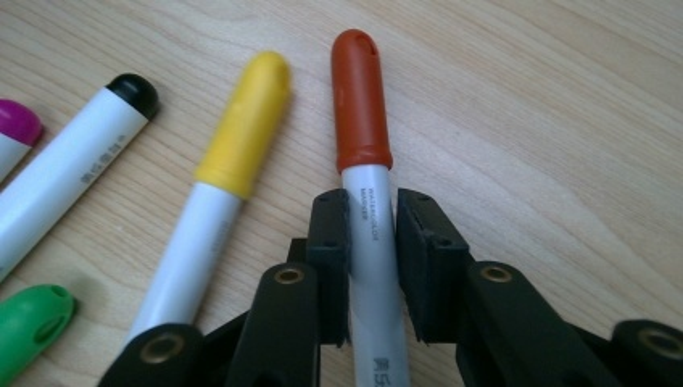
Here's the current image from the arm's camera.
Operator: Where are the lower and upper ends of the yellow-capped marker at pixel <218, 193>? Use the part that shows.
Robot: <151, 346> and <279, 55>
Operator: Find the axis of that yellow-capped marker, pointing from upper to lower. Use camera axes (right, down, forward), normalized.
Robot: (-0.35, 0.92, -0.16)
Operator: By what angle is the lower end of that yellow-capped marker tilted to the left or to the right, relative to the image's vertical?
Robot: 24 deg to the left.
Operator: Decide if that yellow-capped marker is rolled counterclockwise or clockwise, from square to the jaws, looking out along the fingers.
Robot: Clockwise.
